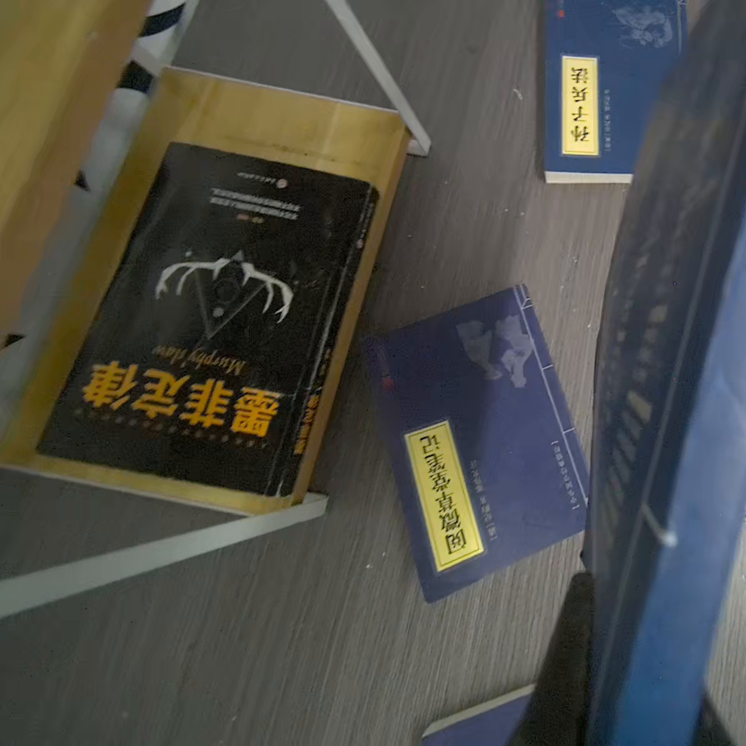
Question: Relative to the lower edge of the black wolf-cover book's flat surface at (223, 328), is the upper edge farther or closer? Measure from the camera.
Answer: farther

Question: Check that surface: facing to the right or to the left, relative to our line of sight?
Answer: to the left

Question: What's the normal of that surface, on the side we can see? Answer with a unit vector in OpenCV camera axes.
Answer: x=-0.43, y=-0.16, z=-0.89

